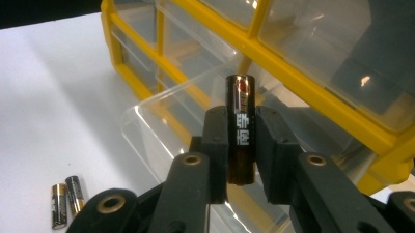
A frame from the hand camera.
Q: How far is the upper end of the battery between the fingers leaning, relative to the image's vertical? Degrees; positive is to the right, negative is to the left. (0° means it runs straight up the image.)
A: -2
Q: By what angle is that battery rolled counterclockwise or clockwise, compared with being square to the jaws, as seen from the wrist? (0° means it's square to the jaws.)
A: Counterclockwise by 2°
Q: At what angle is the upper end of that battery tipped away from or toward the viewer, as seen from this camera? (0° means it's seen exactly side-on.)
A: Toward the viewer by 3°
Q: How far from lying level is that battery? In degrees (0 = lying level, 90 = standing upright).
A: 38°
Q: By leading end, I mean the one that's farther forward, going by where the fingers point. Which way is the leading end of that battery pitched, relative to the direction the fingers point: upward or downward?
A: Upward
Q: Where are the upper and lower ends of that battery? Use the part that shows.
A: (240, 74) and (243, 184)
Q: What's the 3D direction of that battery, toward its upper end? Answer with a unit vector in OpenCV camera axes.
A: x=-0.03, y=-1.00, z=0.01
